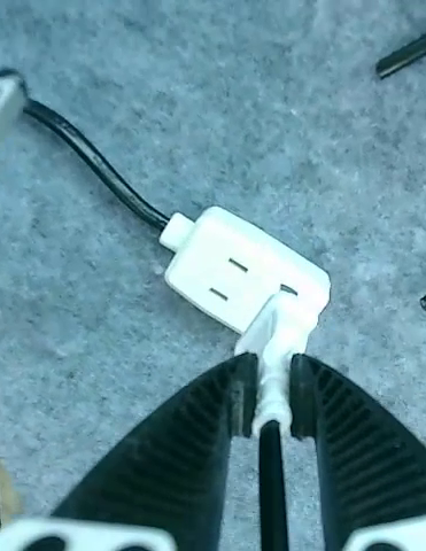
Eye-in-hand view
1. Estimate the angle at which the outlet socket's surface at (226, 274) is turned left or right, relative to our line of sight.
12° left
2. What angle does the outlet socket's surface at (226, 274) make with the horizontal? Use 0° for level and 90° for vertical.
4°
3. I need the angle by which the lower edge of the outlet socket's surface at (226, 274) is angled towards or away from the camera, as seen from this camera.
18° away from the camera
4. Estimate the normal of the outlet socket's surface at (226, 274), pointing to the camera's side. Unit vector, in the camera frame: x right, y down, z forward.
x=-0.22, y=0.31, z=-0.93
